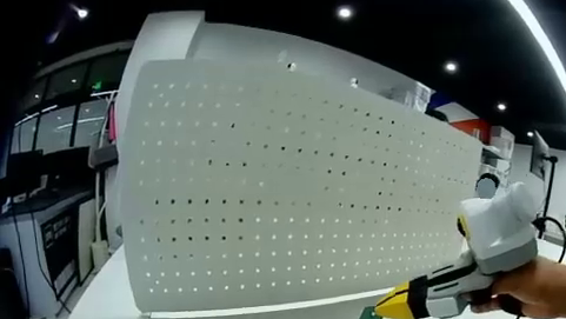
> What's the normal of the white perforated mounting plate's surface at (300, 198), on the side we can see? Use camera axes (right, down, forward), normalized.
(0.23, 0.02, -0.97)
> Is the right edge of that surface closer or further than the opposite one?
further
